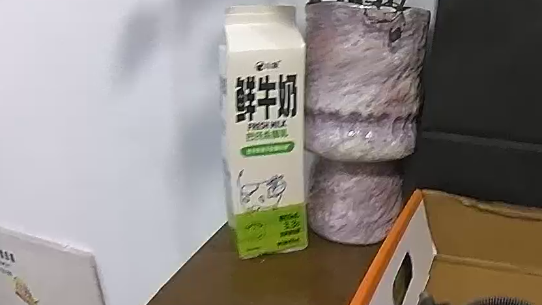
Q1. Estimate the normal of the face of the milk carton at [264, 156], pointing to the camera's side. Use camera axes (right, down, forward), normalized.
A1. [0.21, 0.26, -0.94]

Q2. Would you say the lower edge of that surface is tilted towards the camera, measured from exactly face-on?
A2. nope

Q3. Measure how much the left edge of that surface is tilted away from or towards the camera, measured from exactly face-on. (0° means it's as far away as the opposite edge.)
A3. towards by 12°

